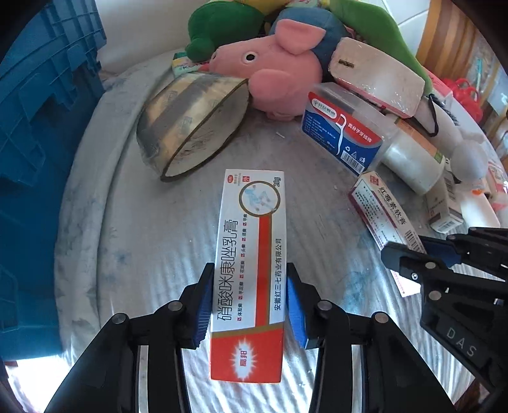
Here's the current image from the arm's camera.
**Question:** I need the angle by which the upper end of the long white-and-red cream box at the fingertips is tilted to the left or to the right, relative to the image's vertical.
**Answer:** 3° right

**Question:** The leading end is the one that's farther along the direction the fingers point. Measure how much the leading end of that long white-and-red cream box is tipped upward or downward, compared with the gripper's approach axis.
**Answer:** 51° up

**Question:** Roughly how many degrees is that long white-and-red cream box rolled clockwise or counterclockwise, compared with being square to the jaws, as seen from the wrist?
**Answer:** 4° CW

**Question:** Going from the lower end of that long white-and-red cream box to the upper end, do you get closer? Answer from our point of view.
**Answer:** no

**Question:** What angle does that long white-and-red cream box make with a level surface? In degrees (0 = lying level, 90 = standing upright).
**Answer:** 0°

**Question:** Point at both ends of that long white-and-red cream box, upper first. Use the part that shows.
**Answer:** <254, 169> and <242, 383>

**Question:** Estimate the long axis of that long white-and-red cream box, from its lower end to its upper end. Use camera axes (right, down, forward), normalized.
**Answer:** (0.04, -0.89, 0.46)

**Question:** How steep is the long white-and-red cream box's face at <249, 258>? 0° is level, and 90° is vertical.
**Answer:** 2°

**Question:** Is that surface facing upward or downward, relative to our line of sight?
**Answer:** up

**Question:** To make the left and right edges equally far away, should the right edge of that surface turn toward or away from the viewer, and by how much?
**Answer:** turn it 1° away from the viewer

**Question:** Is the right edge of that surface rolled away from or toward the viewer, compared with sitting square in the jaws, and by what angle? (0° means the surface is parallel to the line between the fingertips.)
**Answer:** 2° toward

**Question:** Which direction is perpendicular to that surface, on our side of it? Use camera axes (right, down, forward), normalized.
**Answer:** (0.00, -0.44, -0.90)

